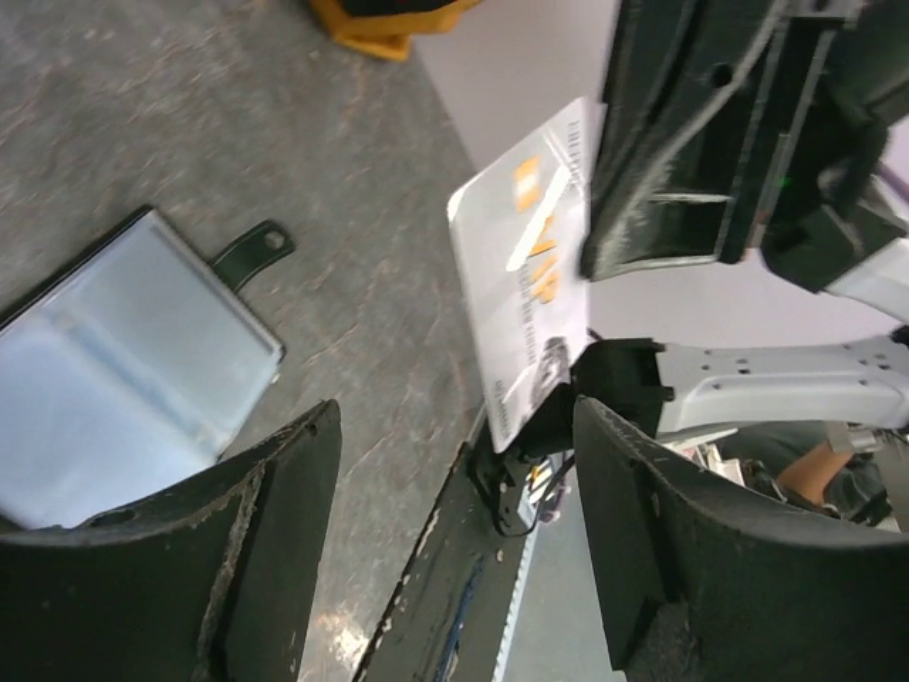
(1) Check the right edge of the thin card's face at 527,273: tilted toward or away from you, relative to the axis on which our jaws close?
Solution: Away from me
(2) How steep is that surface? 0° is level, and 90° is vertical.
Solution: 37 degrees
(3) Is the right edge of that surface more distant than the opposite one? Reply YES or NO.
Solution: YES
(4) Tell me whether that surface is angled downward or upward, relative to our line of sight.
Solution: Downward
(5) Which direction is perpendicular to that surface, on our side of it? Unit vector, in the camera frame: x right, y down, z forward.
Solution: (0.74, 0.31, -0.59)
